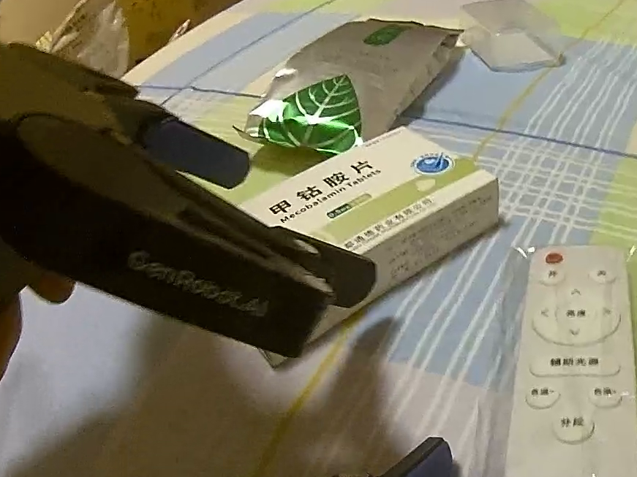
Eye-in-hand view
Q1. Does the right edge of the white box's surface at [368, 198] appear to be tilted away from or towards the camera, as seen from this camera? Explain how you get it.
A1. Normal (right, down, forward): x=-0.21, y=-0.77, z=-0.61
Result: towards

